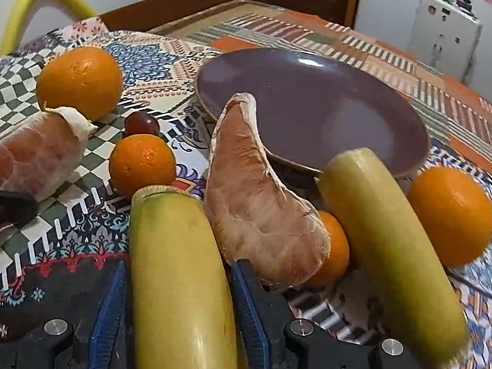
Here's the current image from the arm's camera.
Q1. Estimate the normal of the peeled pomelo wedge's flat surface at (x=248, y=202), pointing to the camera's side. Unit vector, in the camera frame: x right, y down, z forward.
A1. x=-0.54, y=-0.35, z=-0.77

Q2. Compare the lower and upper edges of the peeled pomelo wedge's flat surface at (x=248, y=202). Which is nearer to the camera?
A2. the lower edge

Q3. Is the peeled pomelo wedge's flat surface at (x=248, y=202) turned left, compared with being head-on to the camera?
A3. yes

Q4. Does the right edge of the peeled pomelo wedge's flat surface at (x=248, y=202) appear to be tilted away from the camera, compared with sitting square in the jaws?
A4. no

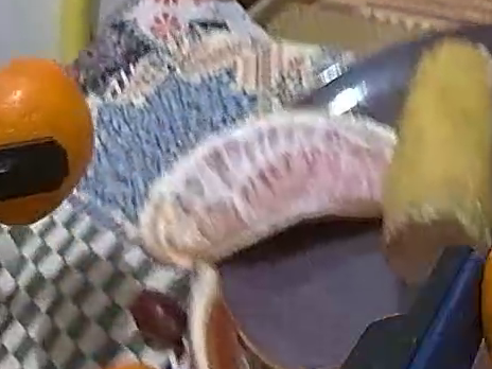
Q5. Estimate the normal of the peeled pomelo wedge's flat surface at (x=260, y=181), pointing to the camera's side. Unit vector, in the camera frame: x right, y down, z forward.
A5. x=-0.21, y=-0.44, z=-0.88

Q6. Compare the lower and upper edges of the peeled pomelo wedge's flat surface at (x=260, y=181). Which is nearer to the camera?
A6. the lower edge

